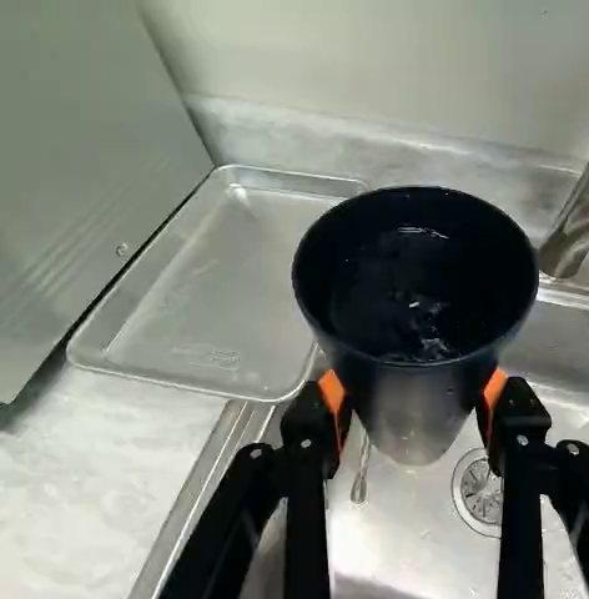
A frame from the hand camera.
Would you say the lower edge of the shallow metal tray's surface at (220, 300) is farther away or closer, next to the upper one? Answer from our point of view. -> closer
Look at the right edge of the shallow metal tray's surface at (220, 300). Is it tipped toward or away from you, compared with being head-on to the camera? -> toward
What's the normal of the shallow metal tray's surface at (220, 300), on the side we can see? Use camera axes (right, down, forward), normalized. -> [-0.26, -0.58, -0.77]
